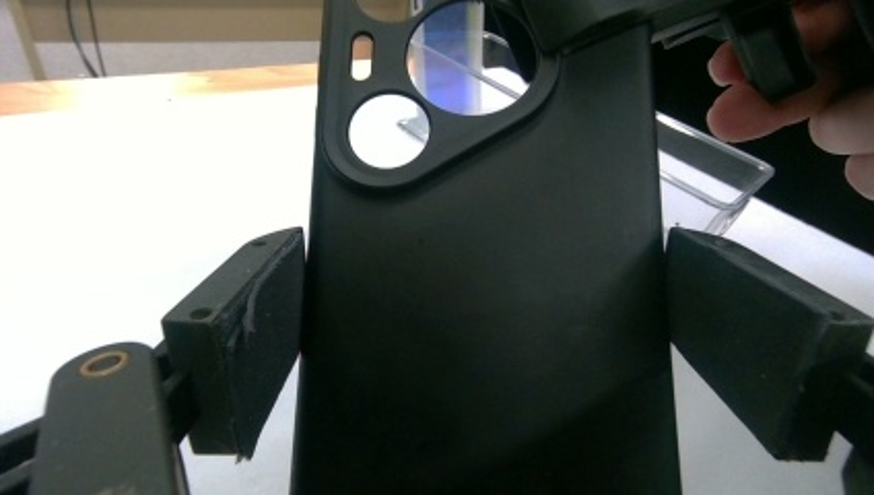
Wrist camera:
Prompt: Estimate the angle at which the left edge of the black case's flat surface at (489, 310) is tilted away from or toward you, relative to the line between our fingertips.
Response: away by 5°

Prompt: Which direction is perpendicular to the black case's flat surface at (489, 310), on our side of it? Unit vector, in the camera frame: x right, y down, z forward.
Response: [-0.09, -0.16, -0.98]

